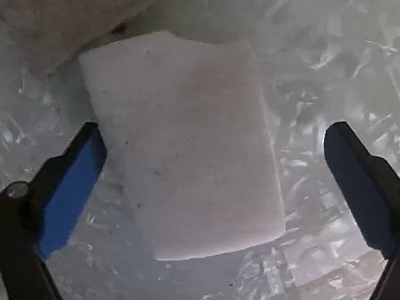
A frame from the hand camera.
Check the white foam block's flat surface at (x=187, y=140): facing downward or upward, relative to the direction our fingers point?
upward
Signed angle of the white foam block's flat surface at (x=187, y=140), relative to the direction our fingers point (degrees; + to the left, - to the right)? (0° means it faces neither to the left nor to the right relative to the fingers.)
-5
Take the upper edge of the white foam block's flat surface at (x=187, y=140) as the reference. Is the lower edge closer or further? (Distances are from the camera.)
further
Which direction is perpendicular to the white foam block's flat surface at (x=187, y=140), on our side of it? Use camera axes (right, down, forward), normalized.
x=0.04, y=0.33, z=-0.94
